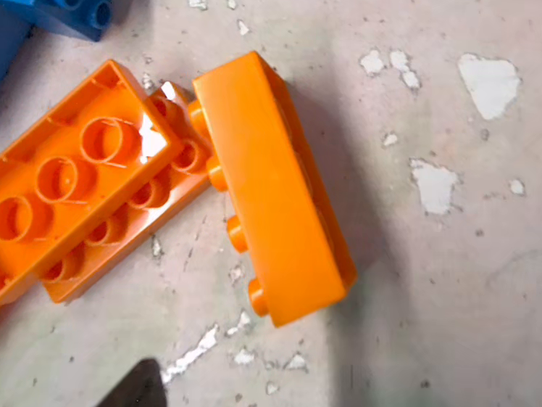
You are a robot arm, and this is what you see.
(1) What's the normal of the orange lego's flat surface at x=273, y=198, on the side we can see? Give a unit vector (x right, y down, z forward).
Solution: [-0.26, -0.01, -0.97]
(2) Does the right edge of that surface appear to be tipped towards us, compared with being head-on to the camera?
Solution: Yes.
